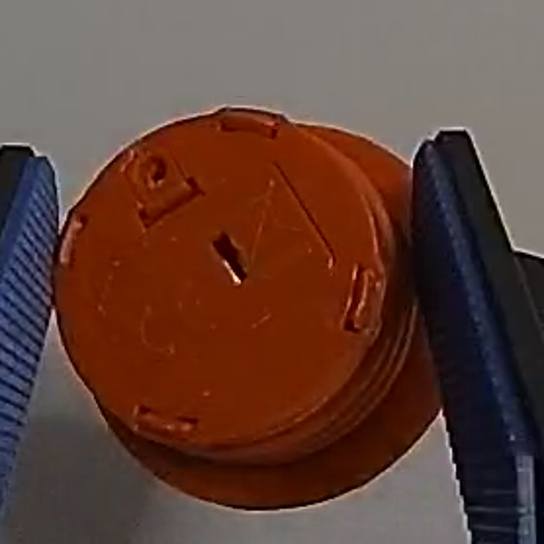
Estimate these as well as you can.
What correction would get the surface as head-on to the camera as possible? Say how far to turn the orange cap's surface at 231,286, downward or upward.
turn it downward by 5 degrees
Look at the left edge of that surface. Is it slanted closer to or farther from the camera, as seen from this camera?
farther from the camera
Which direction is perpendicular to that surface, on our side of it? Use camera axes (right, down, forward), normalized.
[-0.28, -0.10, -0.95]
